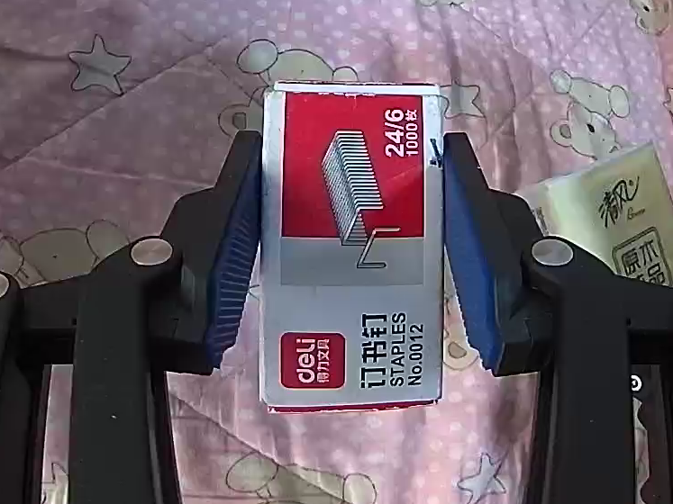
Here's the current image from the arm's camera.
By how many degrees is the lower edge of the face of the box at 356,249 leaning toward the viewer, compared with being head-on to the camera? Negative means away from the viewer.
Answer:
-4
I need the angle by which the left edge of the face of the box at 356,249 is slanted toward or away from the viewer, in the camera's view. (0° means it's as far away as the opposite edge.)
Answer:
Toward by 6°
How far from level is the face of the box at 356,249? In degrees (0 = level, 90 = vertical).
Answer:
17°
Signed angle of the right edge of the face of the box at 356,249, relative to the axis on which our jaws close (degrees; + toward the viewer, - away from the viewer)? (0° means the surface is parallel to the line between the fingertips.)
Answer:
-4
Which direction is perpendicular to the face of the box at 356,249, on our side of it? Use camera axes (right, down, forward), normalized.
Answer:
(0.07, 0.07, -1.00)
